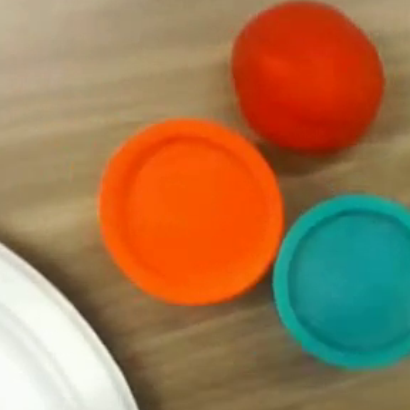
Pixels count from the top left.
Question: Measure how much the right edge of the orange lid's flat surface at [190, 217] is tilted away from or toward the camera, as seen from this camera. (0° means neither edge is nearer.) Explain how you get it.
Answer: Normal (right, down, forward): x=-0.15, y=0.06, z=-0.99
Result: Toward the camera by 9°

